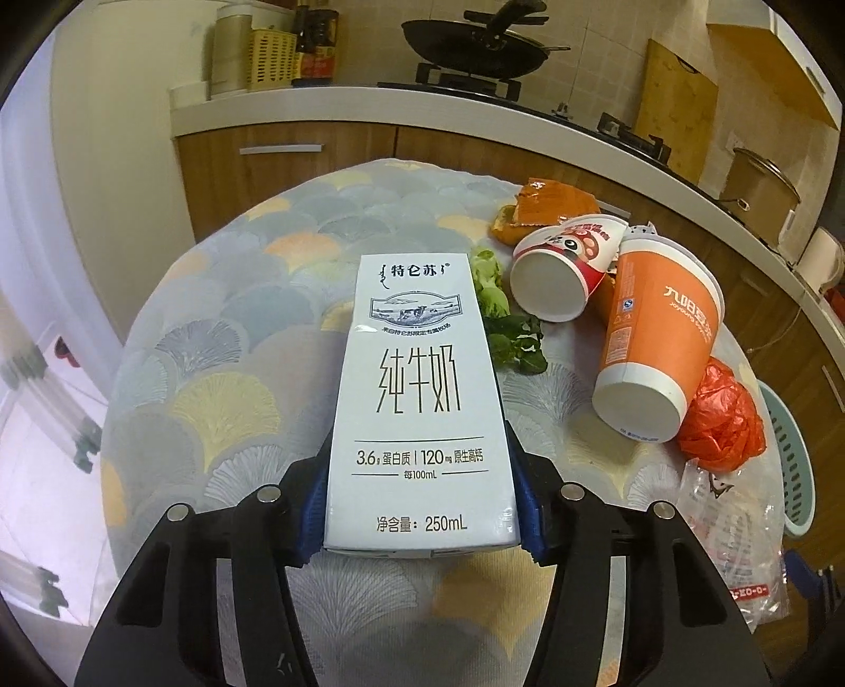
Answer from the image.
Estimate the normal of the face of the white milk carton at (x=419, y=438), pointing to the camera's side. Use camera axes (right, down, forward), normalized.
(0.03, -0.65, -0.76)
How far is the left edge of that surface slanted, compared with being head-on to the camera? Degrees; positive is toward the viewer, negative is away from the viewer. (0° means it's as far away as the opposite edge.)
1
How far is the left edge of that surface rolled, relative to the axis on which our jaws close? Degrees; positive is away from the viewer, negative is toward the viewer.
-1
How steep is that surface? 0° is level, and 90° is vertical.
7 deg
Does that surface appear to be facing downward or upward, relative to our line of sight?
Upward
